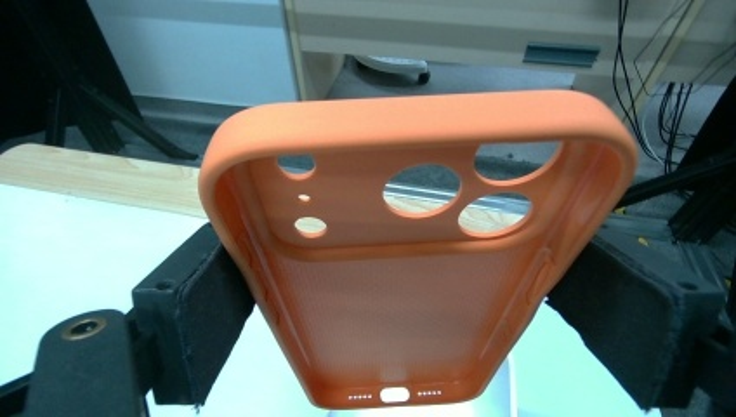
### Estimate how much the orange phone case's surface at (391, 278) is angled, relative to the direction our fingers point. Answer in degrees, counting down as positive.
27

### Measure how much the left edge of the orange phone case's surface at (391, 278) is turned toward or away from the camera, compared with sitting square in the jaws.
Toward by 1°

